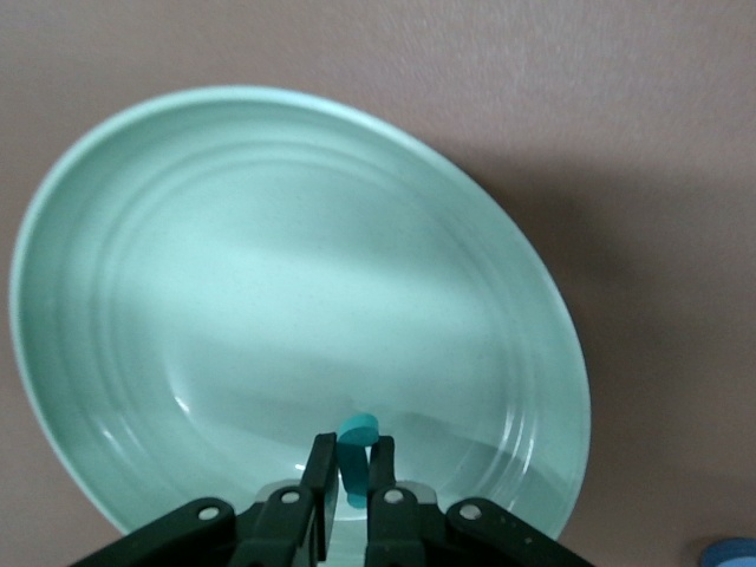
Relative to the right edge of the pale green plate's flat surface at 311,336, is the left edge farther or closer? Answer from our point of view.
farther

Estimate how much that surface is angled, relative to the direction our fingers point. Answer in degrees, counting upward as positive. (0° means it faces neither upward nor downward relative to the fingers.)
-15

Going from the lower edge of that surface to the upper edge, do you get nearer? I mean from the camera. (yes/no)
yes

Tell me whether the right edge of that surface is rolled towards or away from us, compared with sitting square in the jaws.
towards

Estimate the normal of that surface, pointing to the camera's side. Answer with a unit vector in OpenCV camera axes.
x=-0.23, y=0.33, z=-0.92

